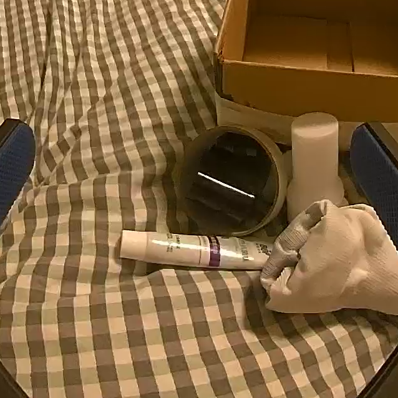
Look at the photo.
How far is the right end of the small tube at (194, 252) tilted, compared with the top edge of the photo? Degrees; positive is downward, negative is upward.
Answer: 4
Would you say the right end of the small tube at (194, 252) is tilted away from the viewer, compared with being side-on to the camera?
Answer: yes
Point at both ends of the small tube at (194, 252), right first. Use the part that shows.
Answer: (270, 255) and (119, 243)
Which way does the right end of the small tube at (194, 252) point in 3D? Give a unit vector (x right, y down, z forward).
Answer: [0.97, 0.11, 0.20]
